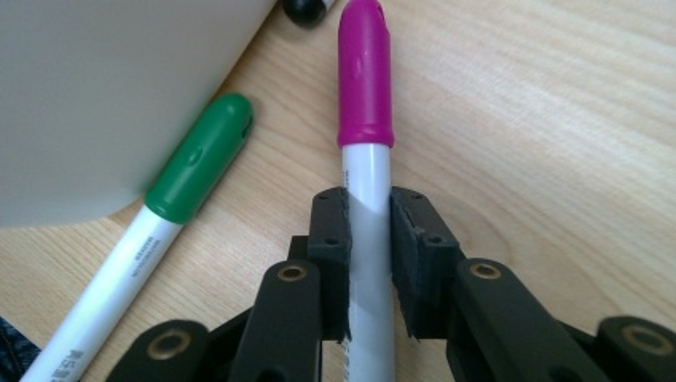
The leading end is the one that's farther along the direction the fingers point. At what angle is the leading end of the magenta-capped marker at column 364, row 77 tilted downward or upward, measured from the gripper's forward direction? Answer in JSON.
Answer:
{"direction": "up", "degrees": 69}
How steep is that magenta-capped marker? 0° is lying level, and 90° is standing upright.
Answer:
2 degrees
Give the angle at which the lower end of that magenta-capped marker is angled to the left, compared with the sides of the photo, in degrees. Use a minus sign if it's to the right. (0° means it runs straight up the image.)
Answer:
-2
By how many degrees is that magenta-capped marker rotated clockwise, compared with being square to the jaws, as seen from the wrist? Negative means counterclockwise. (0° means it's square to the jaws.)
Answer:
-2
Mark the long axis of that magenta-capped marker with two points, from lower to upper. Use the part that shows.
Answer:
column 366, row 146 and column 362, row 0
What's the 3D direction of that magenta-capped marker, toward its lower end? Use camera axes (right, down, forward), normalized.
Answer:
[0.02, 1.00, -0.04]
